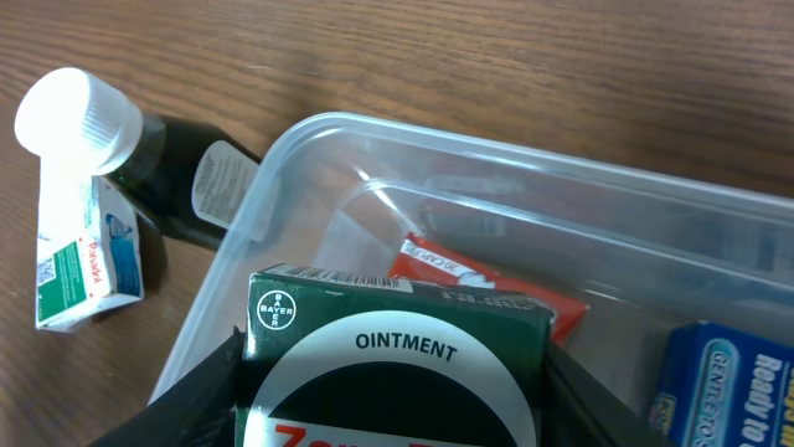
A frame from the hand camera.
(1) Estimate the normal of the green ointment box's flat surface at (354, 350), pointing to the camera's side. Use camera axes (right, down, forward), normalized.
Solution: (-0.04, -0.13, -0.99)
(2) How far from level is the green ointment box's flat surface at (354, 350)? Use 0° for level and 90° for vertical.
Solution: 17°
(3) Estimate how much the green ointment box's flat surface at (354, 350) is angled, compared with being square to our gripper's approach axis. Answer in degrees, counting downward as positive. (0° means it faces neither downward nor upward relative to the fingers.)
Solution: -32
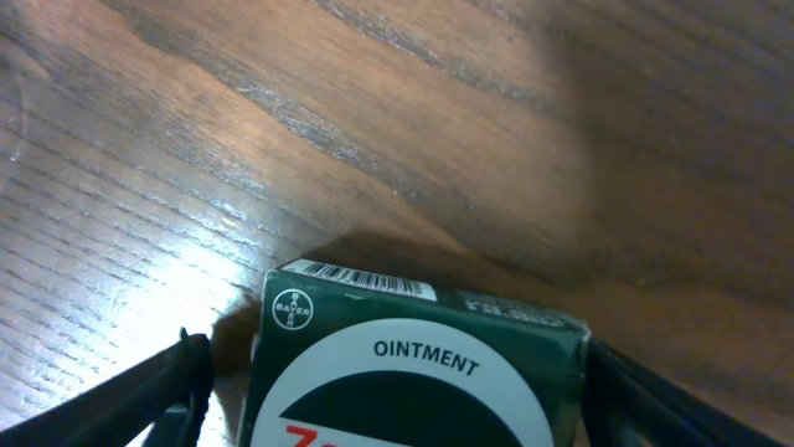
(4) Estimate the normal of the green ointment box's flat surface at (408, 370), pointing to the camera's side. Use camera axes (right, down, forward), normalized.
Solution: (-0.01, -0.01, -1.00)
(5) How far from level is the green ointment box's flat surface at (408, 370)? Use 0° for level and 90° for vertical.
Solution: 3°
